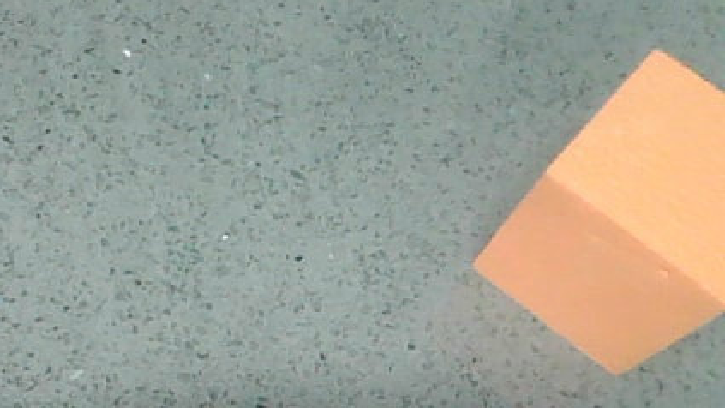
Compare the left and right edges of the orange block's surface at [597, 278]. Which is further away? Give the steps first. Normal (right, down, forward): (-0.61, 0.62, -0.49)
Result: Left.
